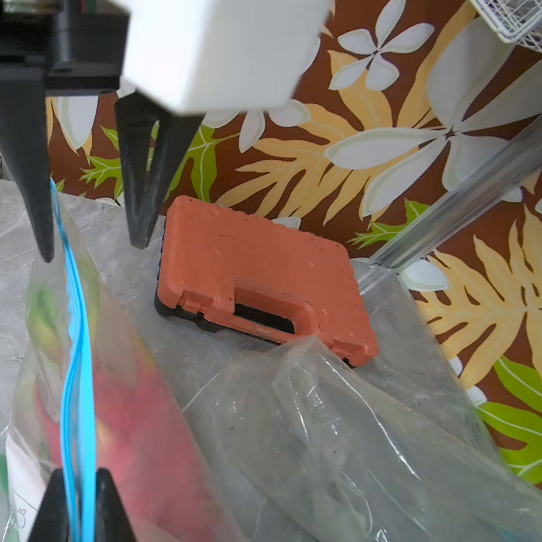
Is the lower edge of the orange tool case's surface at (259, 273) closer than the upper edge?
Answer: yes
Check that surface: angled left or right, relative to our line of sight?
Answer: right
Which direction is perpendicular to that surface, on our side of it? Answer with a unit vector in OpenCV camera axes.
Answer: (0.52, -0.63, -0.58)
